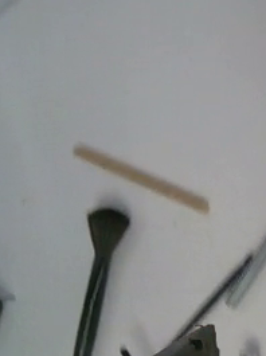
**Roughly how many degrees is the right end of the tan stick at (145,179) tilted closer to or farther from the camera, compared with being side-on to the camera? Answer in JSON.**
{"direction": "closer", "degrees": 47}

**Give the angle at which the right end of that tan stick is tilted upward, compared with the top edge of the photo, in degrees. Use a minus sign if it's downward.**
-24

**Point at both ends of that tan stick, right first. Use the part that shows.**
(209,208) and (74,148)

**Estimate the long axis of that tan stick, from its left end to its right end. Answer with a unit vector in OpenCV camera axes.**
(0.62, 0.28, -0.73)

